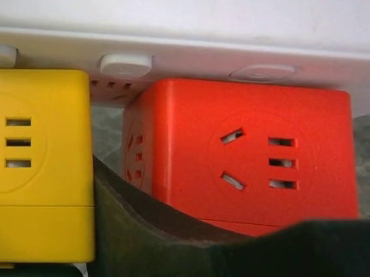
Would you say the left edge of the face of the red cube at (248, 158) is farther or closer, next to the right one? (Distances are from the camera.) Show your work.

Normal (right, down, forward): (0.39, -0.17, -0.90)
Result: closer

